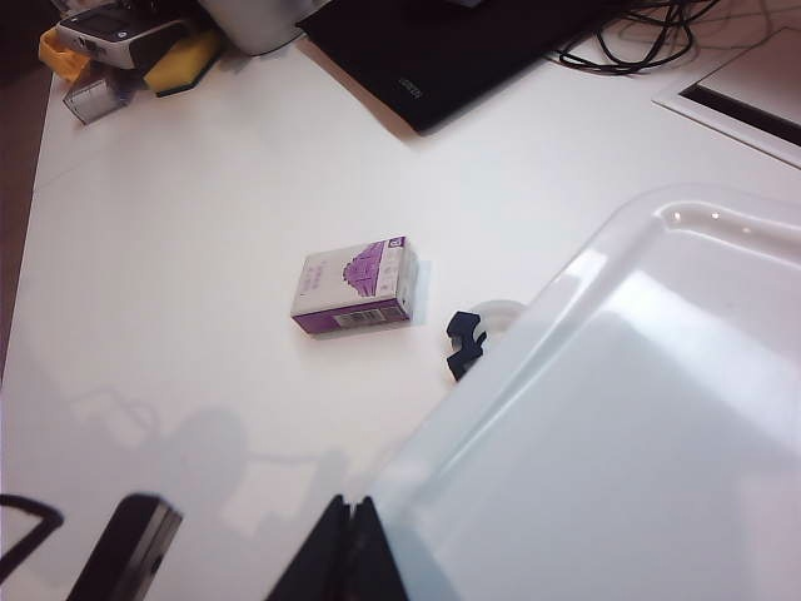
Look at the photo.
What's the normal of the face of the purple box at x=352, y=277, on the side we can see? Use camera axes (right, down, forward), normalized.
x=-0.37, y=-0.60, z=-0.71
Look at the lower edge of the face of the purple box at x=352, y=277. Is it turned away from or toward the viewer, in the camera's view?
Toward
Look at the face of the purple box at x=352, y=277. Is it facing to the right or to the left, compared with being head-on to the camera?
Left
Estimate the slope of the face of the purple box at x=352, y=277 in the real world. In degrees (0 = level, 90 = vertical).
1°
